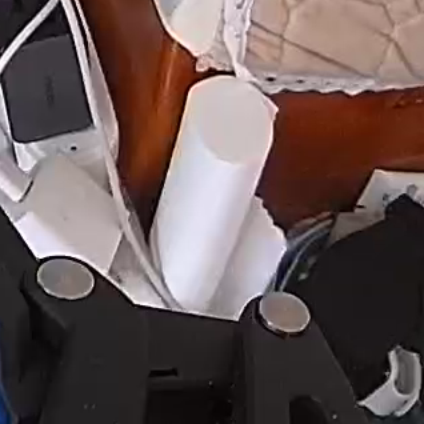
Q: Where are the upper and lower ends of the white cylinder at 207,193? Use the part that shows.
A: 232,77 and 174,307
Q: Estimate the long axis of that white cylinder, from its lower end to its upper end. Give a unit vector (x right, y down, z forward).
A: [0.20, -0.89, -0.41]
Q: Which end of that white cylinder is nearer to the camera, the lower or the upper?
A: upper
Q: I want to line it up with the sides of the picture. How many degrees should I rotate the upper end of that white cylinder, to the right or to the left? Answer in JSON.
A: {"turn": "left", "degrees": 14}
